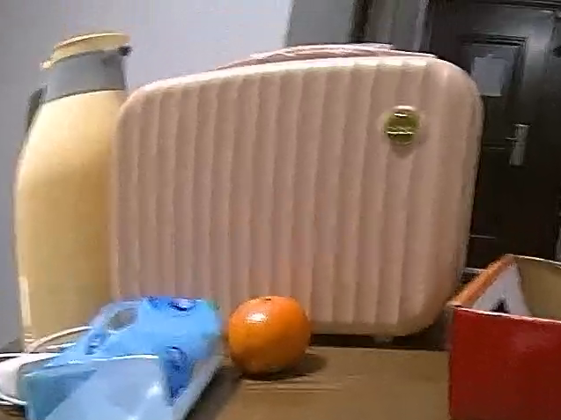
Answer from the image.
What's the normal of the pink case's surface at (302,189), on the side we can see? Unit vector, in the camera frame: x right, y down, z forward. x=-0.34, y=0.09, z=-0.94
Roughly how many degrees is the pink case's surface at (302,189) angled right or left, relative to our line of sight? left by 18°
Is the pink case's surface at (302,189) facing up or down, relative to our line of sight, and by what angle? down by 3°
